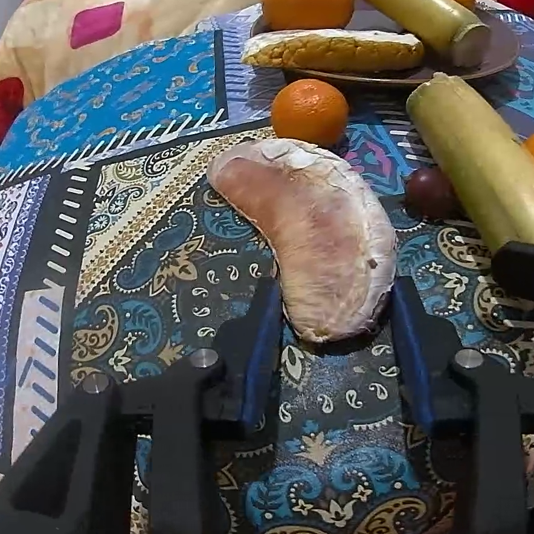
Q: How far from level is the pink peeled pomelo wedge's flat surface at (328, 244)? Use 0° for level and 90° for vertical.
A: 23°
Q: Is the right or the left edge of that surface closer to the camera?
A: the right edge
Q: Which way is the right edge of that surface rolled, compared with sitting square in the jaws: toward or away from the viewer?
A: toward the viewer
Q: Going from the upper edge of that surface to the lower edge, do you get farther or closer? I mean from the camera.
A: closer
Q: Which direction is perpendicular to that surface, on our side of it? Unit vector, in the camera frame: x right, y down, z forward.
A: [-0.49, -0.29, -0.82]
